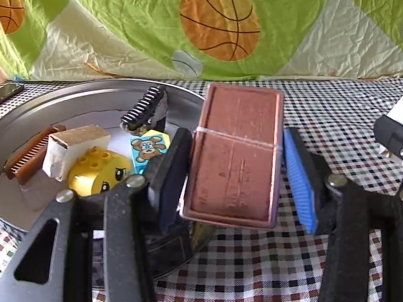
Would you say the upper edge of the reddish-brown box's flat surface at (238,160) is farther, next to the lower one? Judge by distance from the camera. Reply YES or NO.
YES
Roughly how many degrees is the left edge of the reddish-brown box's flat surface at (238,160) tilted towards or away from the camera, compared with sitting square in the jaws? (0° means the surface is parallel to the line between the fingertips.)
Towards by 4°
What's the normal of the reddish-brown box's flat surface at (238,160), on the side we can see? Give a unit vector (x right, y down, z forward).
[-0.05, -0.33, -0.94]
